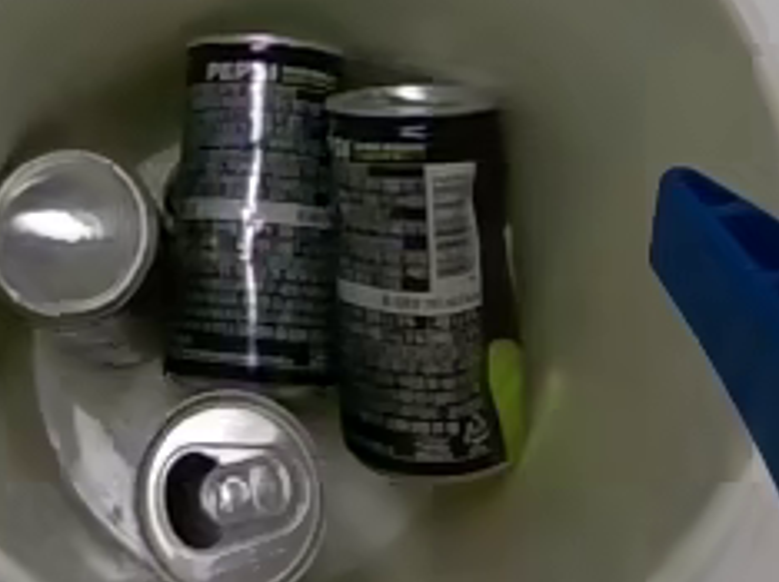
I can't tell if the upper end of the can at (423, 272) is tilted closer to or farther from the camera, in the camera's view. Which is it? closer to the camera
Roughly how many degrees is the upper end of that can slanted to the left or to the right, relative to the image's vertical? 5 deg to the left
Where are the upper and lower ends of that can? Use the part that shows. (408, 83) and (440, 477)
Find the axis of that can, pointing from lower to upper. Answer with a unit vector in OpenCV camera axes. (-0.06, -0.97, -0.25)
